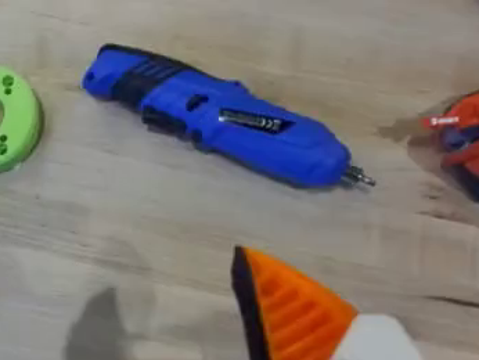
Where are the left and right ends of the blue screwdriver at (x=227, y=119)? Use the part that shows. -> (x=91, y=57) and (x=373, y=186)
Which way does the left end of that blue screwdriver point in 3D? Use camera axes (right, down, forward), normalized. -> [-0.89, -0.46, 0.07]
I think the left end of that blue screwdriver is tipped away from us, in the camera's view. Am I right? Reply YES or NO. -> YES
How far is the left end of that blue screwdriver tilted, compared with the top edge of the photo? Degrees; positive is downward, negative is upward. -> -25
